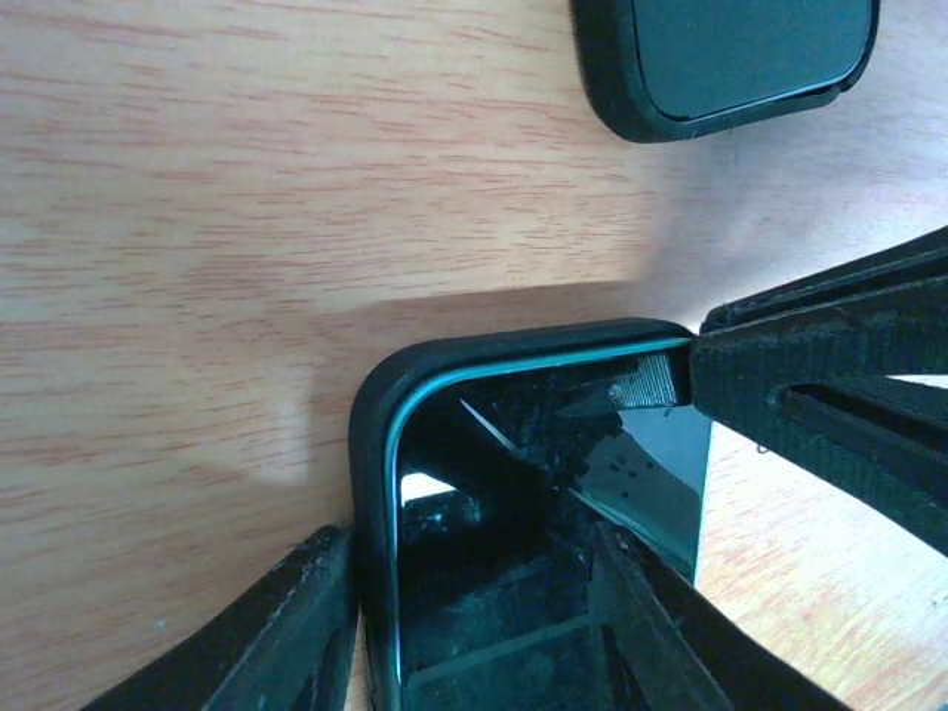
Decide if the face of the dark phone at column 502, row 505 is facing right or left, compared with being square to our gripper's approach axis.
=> Right
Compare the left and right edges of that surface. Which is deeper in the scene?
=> Right
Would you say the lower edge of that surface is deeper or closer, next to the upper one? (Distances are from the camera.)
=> Deeper
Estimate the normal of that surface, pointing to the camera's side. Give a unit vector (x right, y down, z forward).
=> (0.49, 0.19, -0.85)
